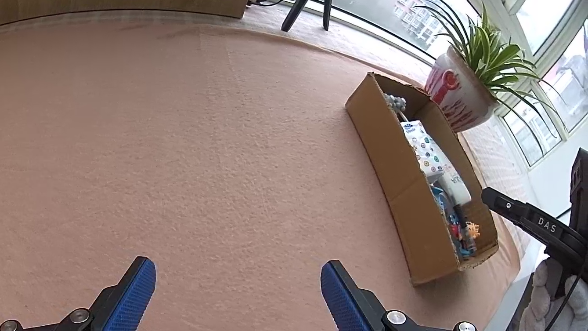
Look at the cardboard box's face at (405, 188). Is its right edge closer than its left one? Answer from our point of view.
Yes
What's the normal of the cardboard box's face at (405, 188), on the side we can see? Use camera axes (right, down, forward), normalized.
x=-0.88, y=0.01, z=-0.47
